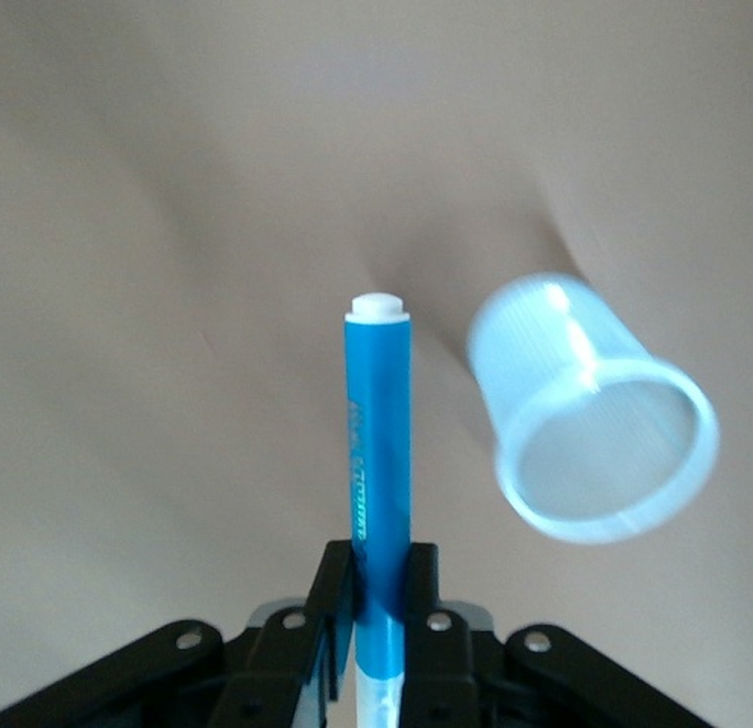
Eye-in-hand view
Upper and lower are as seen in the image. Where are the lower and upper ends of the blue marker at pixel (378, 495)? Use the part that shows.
(384, 727) and (374, 293)
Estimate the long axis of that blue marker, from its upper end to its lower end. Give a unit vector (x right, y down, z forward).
x=0.02, y=0.97, z=0.23
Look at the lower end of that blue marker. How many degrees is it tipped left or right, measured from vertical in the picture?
1° right.
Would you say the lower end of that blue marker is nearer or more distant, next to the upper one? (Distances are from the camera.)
More distant.
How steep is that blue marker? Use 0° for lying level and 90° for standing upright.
17°.
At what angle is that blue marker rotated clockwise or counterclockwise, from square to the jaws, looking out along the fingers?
0°.
